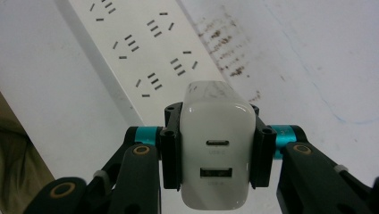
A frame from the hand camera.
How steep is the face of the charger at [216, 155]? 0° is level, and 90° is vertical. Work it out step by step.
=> Normal (right, down, forward): [-0.01, 0.25, -0.97]
Up: [-0.05, 0.04, -1.00]
Result: 12 degrees
